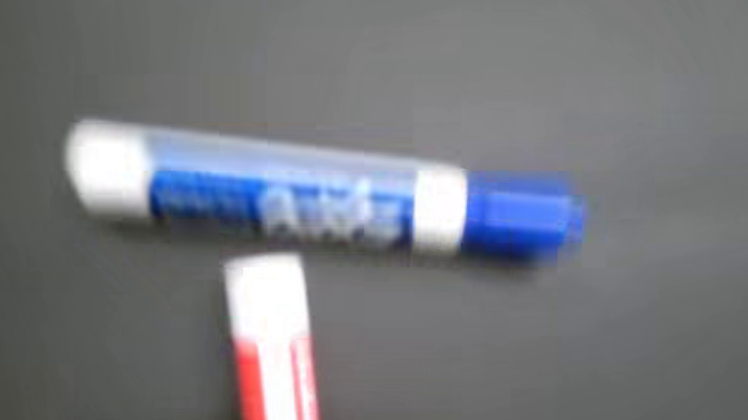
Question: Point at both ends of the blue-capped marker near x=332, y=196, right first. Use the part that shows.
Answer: x=582, y=226 and x=64, y=163

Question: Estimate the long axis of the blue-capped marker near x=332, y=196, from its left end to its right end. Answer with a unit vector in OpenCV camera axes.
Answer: [0.99, 0.12, -0.04]

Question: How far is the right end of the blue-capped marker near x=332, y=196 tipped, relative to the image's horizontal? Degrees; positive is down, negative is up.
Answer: 7

